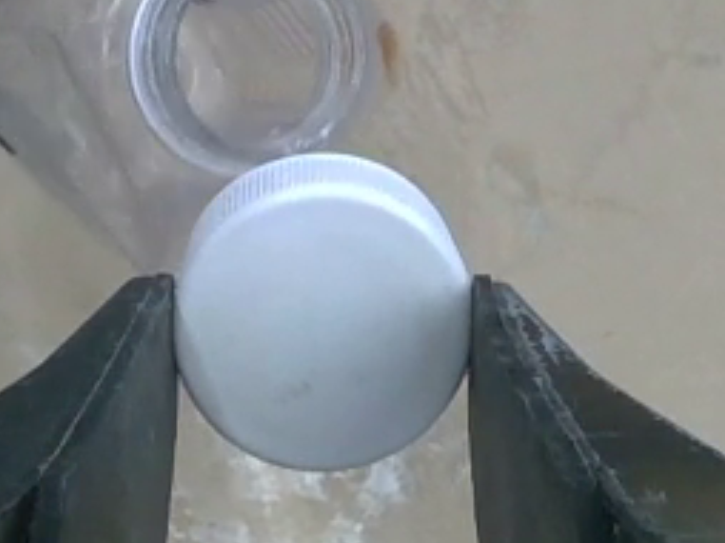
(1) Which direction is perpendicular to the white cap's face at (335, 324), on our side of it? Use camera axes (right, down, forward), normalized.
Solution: (0.11, 0.29, -0.95)
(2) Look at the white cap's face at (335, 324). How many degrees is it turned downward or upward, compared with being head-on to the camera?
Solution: 20 deg down
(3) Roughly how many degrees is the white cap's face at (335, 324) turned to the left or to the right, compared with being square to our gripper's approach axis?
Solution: 6 deg right
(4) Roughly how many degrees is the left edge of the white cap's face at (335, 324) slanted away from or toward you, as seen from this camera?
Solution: 5 deg toward
